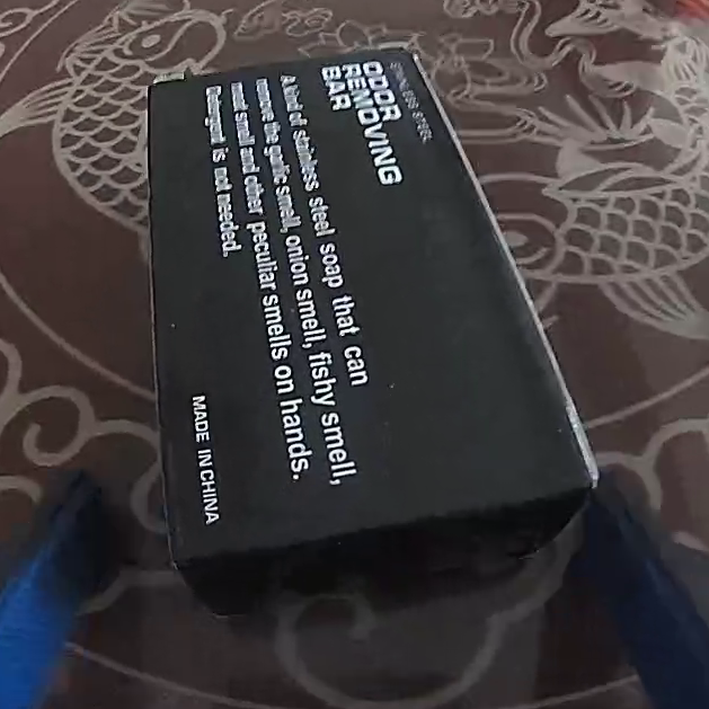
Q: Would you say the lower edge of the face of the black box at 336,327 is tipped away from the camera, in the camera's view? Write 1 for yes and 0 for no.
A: 0
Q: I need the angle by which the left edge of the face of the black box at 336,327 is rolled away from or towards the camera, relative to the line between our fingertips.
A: away from the camera by 3°
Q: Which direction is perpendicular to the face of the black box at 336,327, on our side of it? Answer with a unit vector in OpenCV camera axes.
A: [-0.01, -0.51, -0.86]
